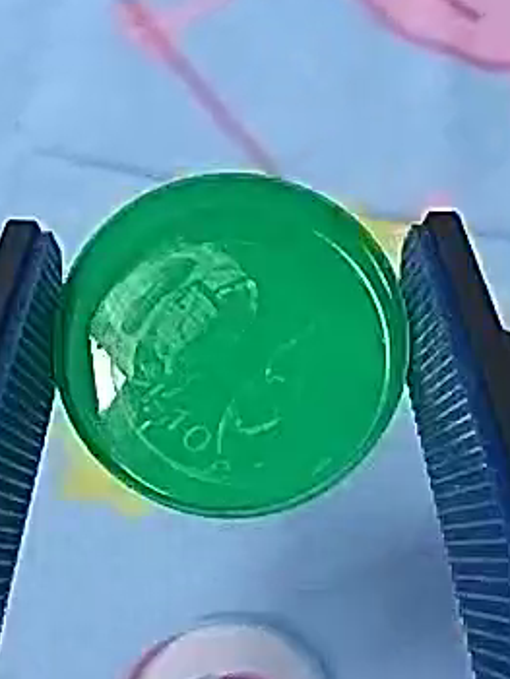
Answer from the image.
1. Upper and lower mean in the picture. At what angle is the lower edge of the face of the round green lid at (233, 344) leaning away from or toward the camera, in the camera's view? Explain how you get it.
Normal (right, down, forward): x=-0.01, y=-0.20, z=-0.98
Result: toward the camera by 11°
